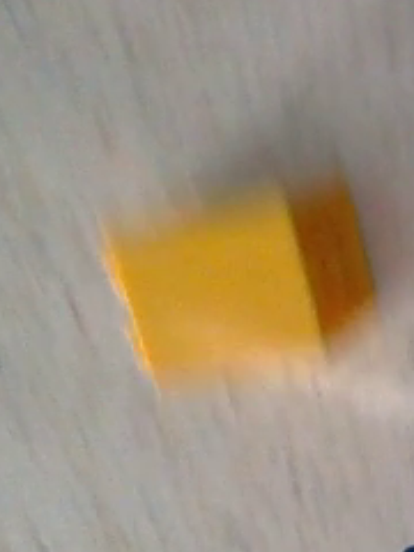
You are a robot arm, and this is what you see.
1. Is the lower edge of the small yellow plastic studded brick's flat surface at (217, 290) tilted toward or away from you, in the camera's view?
away from me
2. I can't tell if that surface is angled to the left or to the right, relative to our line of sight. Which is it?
to the left
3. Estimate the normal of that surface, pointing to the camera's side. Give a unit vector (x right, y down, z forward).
(-0.47, 0.23, -0.85)
